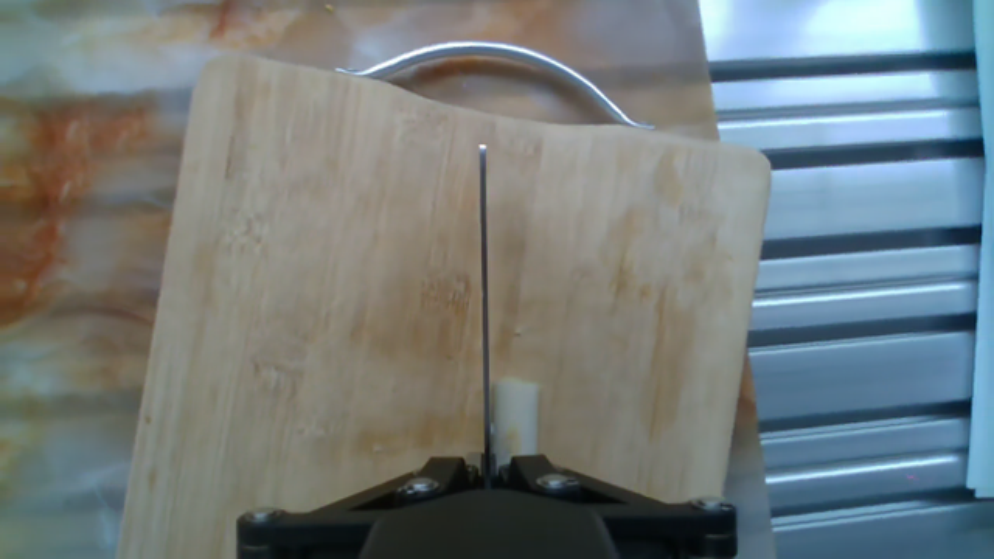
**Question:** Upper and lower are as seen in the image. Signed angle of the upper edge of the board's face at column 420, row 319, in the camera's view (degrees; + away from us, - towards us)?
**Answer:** -5

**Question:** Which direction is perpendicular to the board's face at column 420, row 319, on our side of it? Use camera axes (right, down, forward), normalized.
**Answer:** [0.09, 0.02, -1.00]

